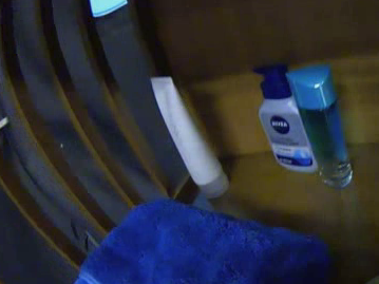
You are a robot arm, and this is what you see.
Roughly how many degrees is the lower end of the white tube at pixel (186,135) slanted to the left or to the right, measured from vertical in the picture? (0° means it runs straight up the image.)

27 deg right

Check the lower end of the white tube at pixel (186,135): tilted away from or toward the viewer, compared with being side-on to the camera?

Away

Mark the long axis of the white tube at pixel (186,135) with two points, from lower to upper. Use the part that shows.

(220,195) and (158,74)

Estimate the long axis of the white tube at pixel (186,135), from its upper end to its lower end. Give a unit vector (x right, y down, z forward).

x=0.43, y=0.81, z=0.39

